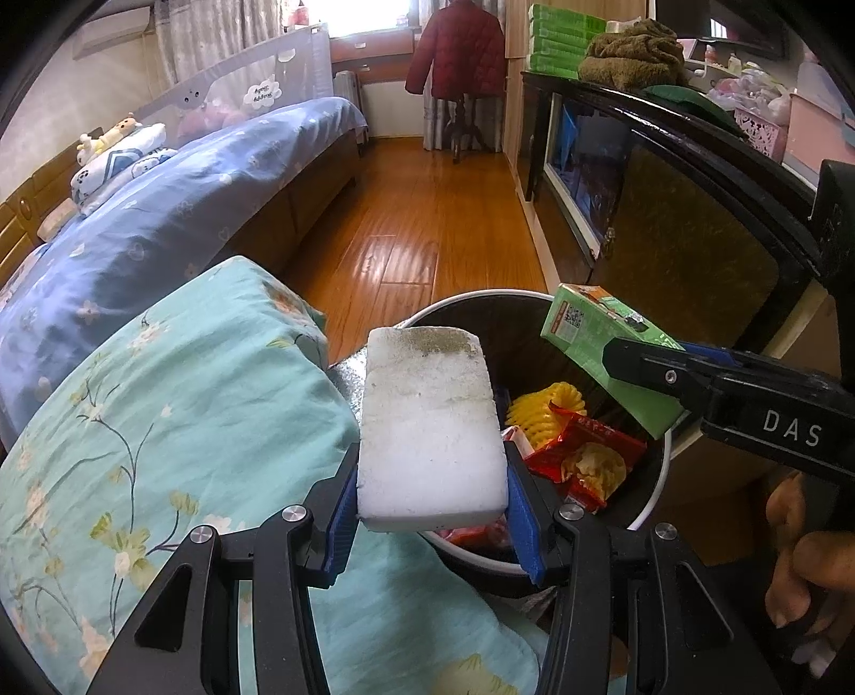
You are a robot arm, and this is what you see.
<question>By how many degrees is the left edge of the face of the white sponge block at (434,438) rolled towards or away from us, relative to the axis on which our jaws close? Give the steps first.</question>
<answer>Normal (right, down, forward): x=0.05, y=-0.67, z=-0.74
Line between the fingertips: x=1.00, y=0.01, z=-0.01
Result: 3 deg towards</answer>
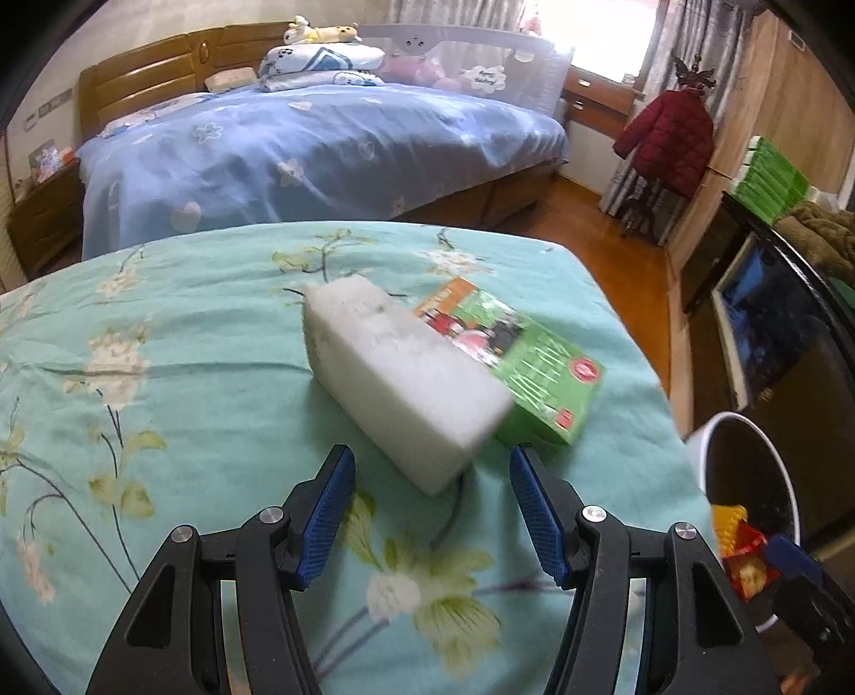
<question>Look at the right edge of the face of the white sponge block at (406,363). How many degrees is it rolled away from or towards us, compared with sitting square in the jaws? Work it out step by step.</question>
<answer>Normal (right, down, forward): x=0.14, y=-0.62, z=-0.77
Line between the fingertips: x=1.00, y=0.01, z=-0.01
Result: 8 deg away</answer>
